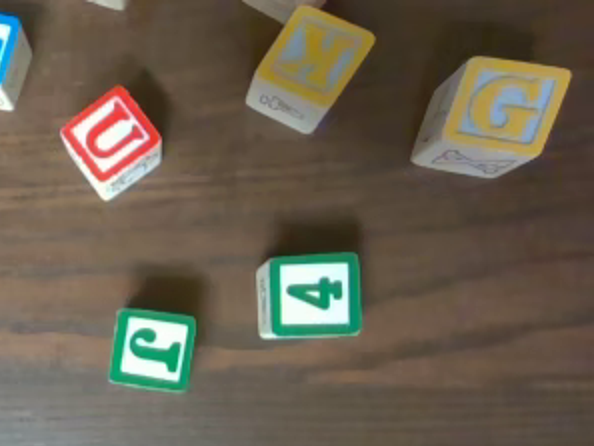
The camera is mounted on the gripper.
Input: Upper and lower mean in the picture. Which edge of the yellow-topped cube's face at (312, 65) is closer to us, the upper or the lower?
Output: Lower.
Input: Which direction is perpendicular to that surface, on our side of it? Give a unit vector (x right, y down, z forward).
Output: (0.17, -0.16, -0.97)
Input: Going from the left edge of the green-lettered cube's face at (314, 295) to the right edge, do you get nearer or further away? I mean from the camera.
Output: Further away.
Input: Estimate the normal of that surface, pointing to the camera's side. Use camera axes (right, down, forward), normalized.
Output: (0.16, -0.18, -0.97)
